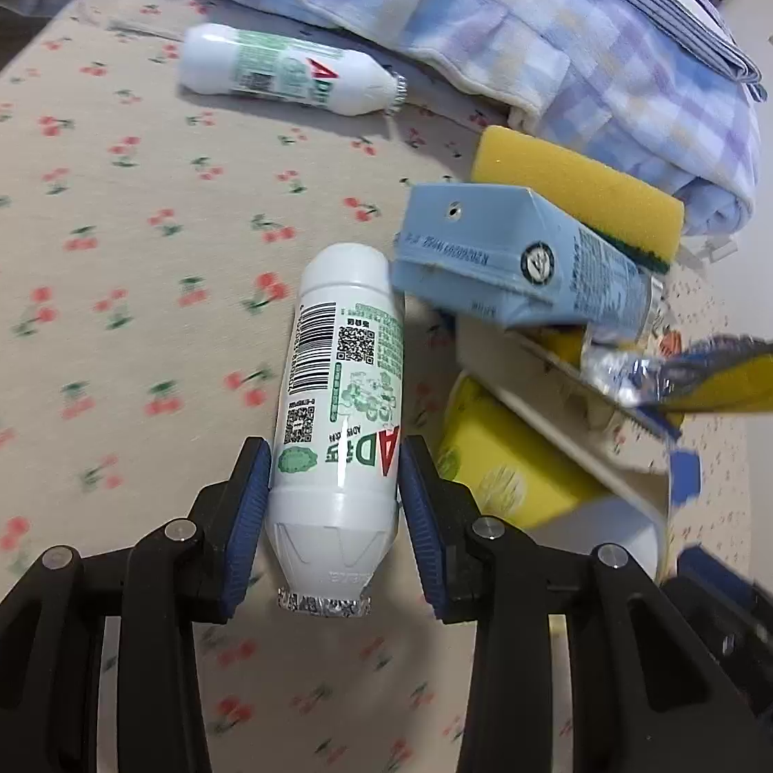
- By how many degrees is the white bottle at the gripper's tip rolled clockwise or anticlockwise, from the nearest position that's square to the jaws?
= clockwise by 8 degrees
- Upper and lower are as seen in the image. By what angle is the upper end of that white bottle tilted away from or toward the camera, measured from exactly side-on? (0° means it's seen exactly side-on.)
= away from the camera by 18 degrees
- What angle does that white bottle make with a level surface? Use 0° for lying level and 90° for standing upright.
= 4 degrees
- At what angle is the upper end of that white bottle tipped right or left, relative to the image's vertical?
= right by 6 degrees
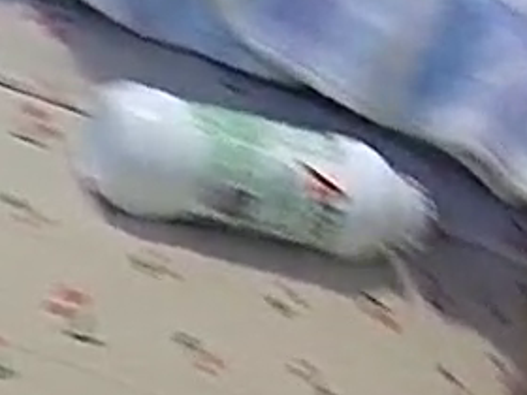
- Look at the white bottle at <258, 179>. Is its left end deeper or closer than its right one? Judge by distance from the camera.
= closer
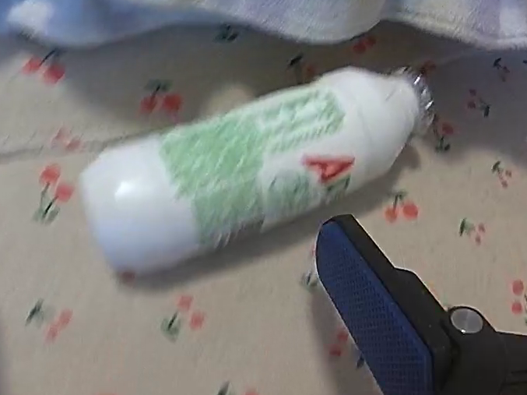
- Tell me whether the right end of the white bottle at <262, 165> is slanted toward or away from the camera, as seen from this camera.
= away from the camera
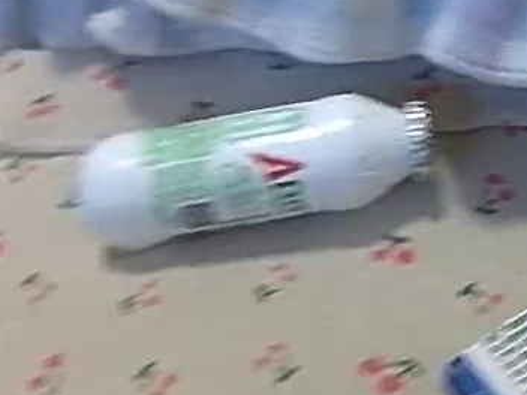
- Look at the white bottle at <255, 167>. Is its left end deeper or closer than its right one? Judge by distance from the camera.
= deeper
